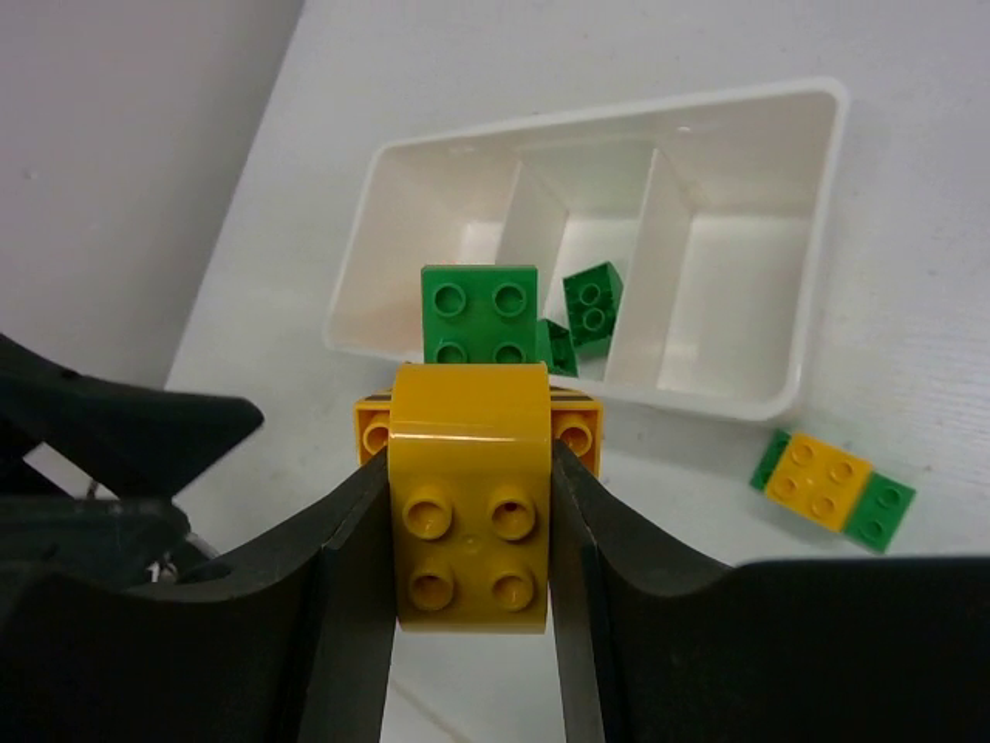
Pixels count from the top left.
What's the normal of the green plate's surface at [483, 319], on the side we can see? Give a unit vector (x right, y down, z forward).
[-0.05, 0.04, -1.00]
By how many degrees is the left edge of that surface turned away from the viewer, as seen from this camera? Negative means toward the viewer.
4
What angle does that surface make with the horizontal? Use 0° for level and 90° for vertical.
37 deg
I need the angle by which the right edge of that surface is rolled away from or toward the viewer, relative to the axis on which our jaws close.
2 deg toward the viewer
